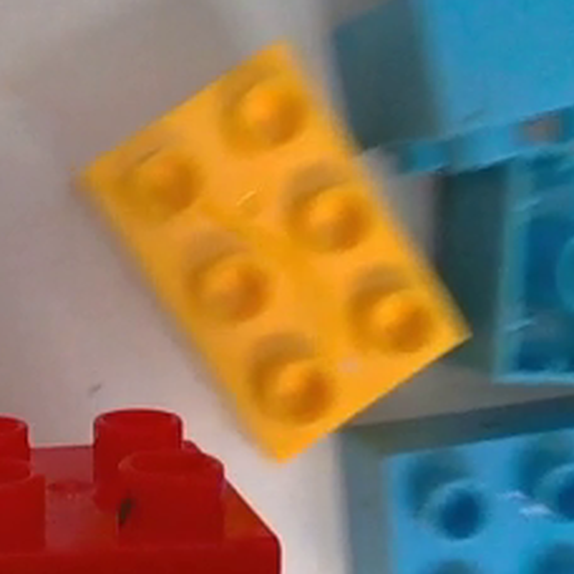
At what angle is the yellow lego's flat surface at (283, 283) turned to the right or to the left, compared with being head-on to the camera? 17 degrees right.
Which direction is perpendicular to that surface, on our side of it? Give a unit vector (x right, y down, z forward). x=0.30, y=0.06, z=-0.95
